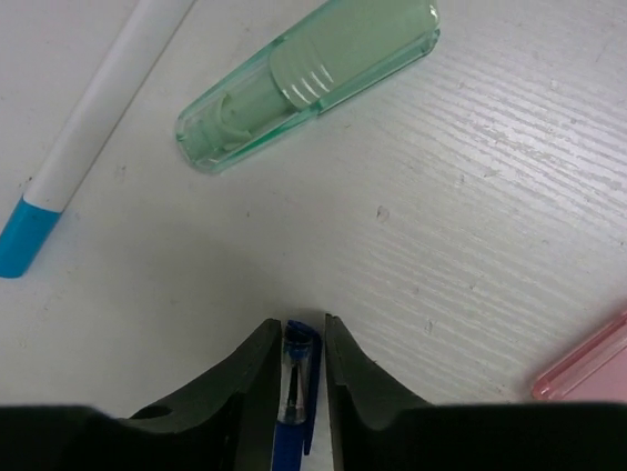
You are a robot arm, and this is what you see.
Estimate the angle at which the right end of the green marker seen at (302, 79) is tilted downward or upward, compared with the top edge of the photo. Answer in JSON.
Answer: {"direction": "up", "degrees": 29}
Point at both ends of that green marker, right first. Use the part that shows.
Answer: (435, 5) and (180, 148)
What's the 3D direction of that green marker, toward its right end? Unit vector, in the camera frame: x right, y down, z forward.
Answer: (0.89, -0.42, -0.20)
